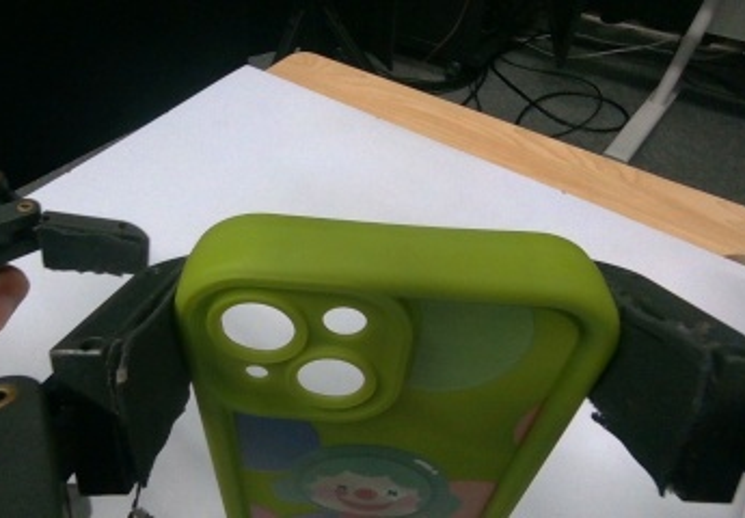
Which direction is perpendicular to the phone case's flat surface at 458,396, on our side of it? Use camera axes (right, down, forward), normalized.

(0.02, 0.58, -0.81)

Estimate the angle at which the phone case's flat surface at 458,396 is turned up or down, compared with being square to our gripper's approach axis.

Down by 18°

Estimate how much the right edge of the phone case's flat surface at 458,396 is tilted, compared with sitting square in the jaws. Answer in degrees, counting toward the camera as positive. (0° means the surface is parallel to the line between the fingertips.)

3

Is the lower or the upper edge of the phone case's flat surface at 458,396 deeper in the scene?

The lower edge

